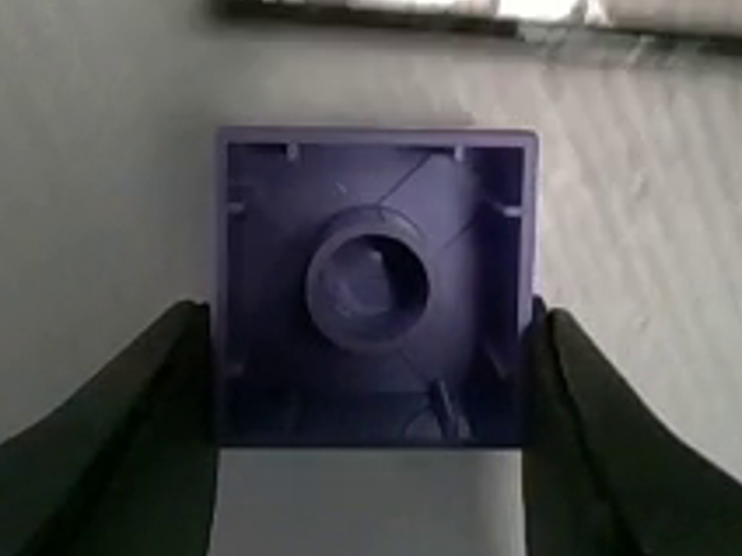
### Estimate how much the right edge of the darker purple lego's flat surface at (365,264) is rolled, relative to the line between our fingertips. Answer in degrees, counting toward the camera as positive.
-6

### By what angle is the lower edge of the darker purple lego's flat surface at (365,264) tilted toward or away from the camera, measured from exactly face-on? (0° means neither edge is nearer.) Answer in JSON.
{"direction": "away", "degrees": 6}

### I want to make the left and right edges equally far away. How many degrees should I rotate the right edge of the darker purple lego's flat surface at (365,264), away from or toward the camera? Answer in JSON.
{"turn": "toward", "degrees": 3}

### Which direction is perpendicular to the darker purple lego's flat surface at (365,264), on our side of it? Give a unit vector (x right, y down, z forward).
[0.06, 0.12, -0.99]

